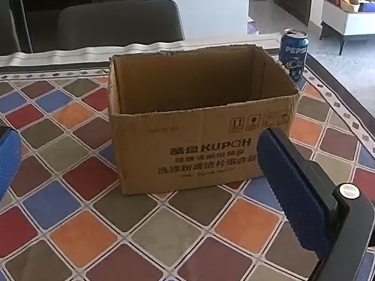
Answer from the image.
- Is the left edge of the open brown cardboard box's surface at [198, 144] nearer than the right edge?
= Yep.
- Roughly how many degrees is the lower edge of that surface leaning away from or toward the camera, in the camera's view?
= Away by 46°.
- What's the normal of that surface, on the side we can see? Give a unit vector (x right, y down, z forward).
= [0.17, 0.70, -0.70]
